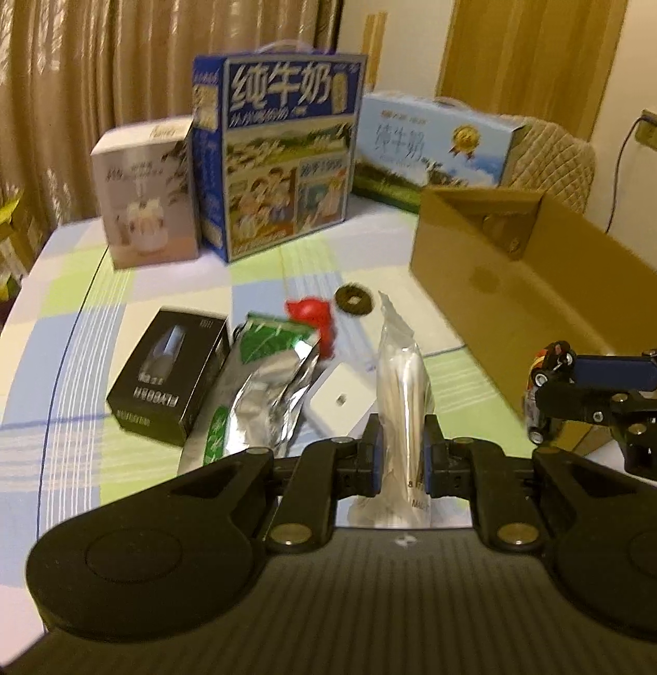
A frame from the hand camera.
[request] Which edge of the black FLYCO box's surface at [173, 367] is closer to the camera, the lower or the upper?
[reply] Lower.
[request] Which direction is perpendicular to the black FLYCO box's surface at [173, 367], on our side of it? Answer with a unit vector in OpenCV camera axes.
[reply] (0.07, -0.72, -0.69)
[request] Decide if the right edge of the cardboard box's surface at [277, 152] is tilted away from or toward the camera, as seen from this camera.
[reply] Away.
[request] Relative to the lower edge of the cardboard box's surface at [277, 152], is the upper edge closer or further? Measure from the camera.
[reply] Closer.
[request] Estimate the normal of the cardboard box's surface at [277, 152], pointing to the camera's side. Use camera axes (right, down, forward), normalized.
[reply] (0.64, 0.54, -0.54)
